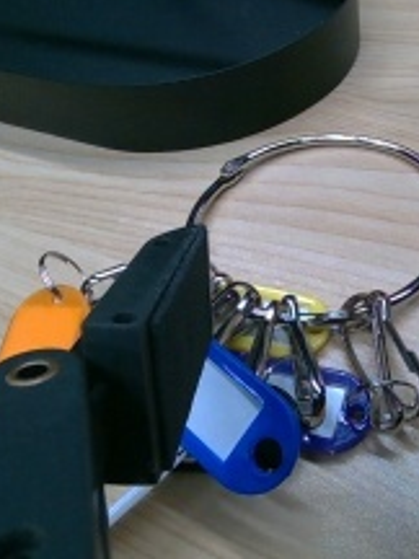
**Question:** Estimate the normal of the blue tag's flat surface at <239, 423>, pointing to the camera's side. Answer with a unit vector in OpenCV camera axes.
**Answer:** [-0.36, -0.26, -0.90]

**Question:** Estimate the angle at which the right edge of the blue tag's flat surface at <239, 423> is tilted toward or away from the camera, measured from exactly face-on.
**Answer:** Toward by 18 degrees

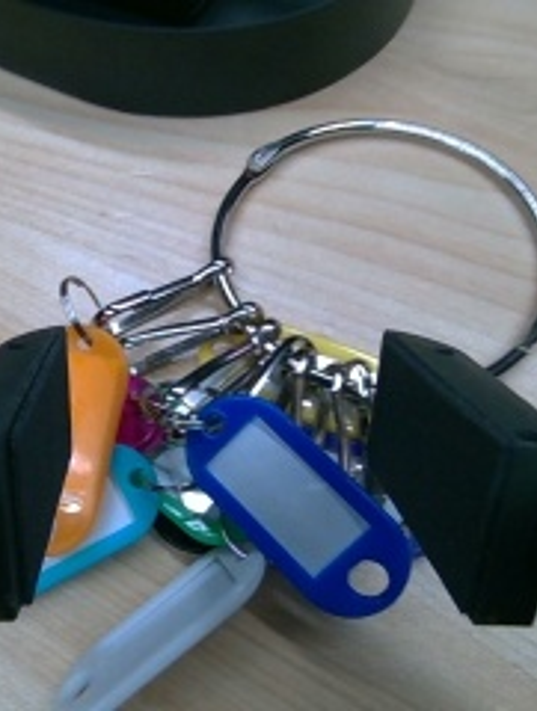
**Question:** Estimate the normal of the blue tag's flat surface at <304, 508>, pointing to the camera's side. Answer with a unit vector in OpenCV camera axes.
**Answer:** [-0.06, -0.07, -1.00]

